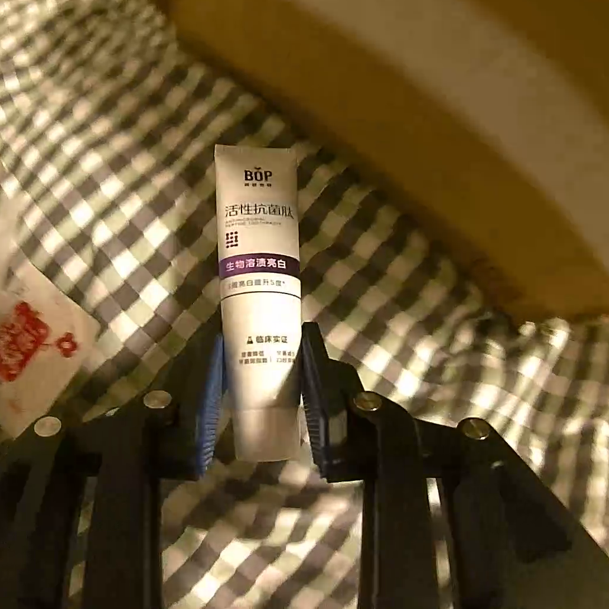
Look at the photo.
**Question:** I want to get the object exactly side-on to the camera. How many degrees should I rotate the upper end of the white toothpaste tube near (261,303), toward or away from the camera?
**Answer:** turn it toward the camera by 4 degrees

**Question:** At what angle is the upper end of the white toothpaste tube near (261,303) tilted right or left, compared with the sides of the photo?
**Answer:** left by 2 degrees

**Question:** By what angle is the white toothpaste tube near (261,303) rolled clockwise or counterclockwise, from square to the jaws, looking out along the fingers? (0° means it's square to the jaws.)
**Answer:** counterclockwise by 3 degrees

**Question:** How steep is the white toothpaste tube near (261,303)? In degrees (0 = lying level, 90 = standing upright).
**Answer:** 9 degrees

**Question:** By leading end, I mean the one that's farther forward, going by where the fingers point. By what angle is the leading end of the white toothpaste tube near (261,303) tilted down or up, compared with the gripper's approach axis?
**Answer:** up by 62 degrees

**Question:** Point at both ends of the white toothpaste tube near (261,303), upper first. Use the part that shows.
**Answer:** (254,143) and (267,462)

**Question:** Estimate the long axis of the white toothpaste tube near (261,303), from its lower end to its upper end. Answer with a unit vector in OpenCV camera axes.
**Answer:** (-0.06, -1.00, 0.05)

